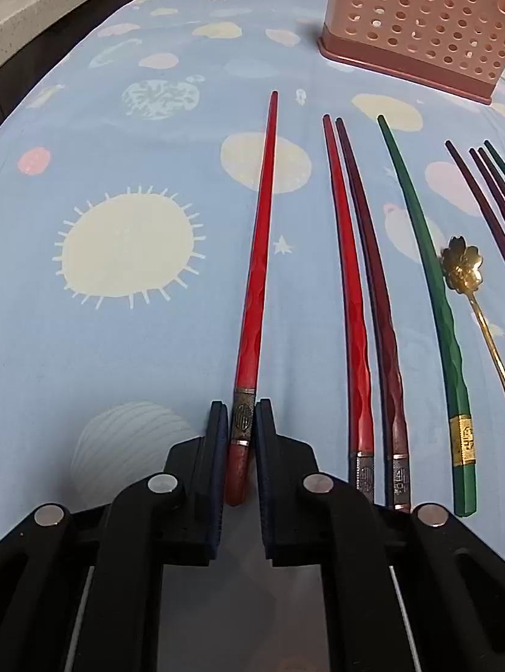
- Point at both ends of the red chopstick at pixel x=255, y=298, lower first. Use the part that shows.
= x=232, y=505 and x=274, y=91
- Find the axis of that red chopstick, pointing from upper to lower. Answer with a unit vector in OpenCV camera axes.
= [-0.09, 0.90, -0.42]
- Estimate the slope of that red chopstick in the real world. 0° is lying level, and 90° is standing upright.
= 0 degrees.
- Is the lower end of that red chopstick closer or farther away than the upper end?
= Closer.
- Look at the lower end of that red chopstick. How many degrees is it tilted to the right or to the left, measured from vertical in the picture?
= Left by 6 degrees.
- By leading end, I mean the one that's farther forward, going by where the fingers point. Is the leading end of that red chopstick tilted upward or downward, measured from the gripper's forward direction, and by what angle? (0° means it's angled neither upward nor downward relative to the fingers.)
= Up by 47 degrees.
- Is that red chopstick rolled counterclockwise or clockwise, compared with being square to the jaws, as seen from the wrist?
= CW.
